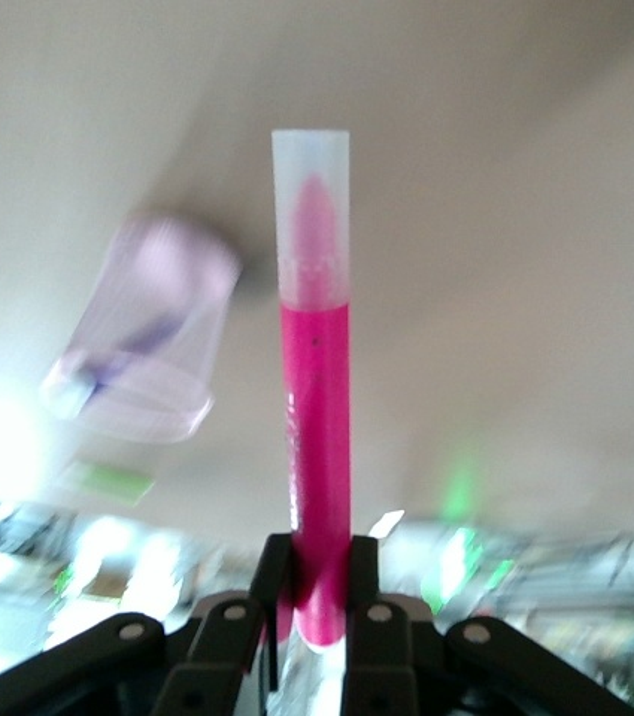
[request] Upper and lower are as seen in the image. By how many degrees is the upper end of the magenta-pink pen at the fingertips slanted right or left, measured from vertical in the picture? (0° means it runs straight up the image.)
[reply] 2° left
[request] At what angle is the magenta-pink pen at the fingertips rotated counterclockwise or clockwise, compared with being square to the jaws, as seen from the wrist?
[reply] 0°
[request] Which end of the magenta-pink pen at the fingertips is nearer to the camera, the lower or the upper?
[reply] the upper end
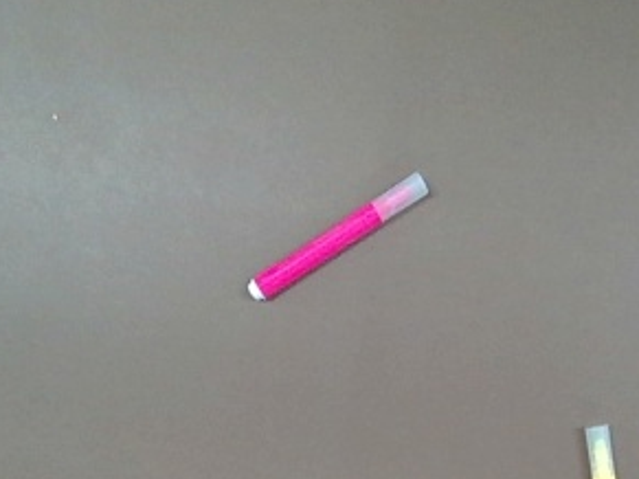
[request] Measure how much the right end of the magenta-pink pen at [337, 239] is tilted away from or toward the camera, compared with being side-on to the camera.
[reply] 2° away from the camera
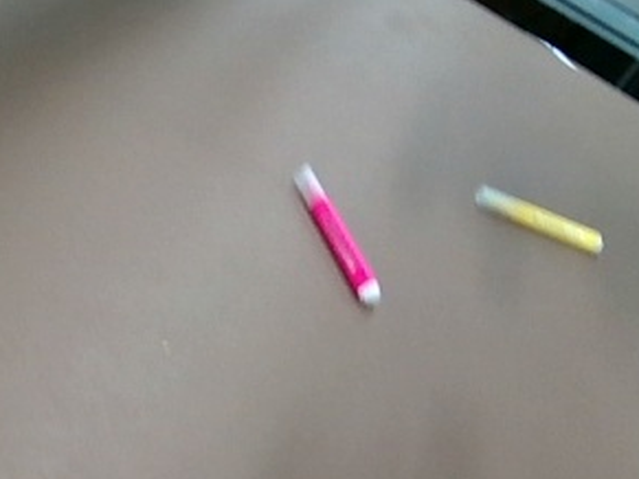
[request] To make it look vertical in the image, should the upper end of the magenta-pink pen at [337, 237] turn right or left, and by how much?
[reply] turn it 30° right
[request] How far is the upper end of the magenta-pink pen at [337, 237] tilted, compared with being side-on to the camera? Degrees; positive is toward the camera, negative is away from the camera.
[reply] -38
